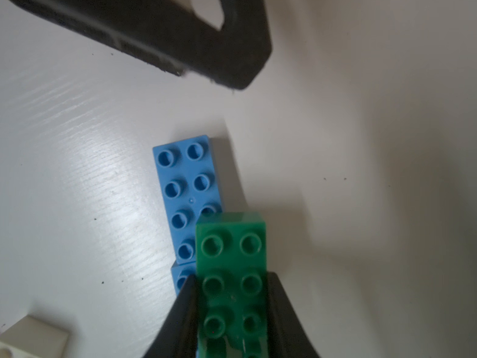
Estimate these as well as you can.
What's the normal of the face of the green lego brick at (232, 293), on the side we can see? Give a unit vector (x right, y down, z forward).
(0.07, 0.02, -1.00)

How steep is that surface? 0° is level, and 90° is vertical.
4°

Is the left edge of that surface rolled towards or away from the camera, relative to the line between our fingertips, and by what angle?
0°

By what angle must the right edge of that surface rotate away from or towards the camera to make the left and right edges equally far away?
turn it 2° towards the camera

